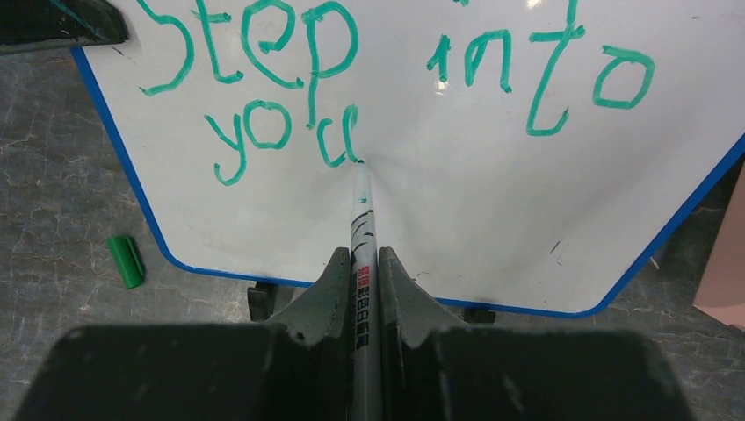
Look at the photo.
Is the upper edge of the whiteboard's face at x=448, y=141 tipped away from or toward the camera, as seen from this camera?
Toward.
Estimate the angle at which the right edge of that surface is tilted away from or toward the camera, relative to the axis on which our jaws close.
6° toward.
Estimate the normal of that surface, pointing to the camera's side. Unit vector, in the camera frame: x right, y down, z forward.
x=-0.11, y=0.66, z=-0.75
